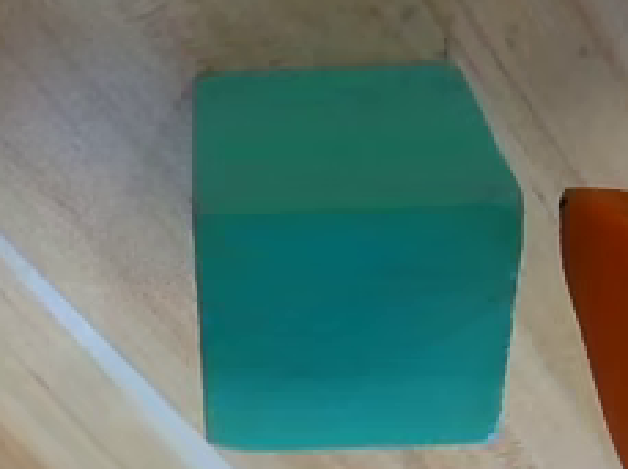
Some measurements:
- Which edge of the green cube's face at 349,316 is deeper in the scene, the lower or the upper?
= Lower
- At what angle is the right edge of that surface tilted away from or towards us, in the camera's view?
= 8 deg away
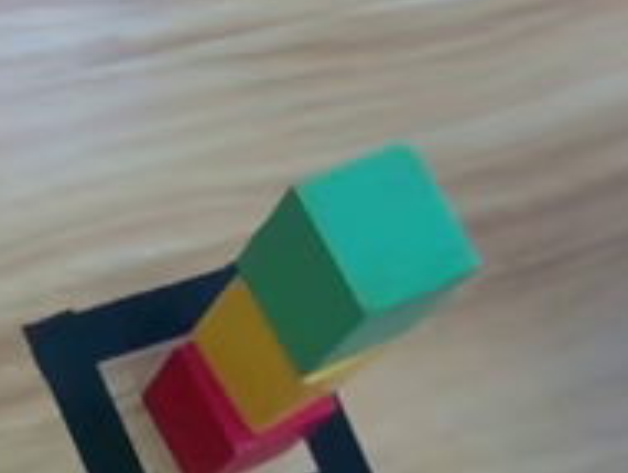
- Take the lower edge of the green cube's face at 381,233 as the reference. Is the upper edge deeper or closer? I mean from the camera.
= Deeper
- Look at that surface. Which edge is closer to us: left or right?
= Left
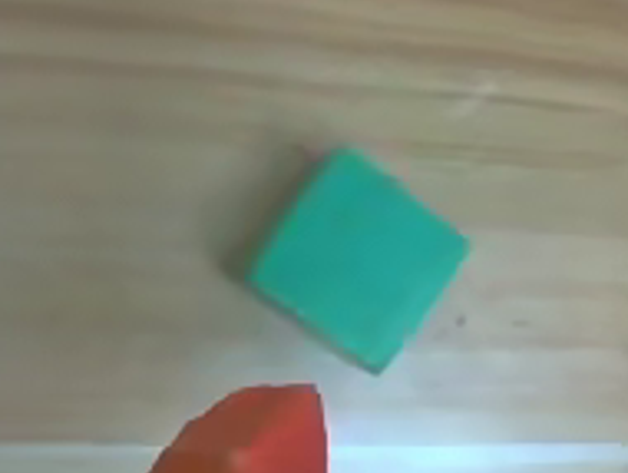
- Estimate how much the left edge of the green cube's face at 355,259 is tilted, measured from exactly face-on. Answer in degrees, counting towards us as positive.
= 9
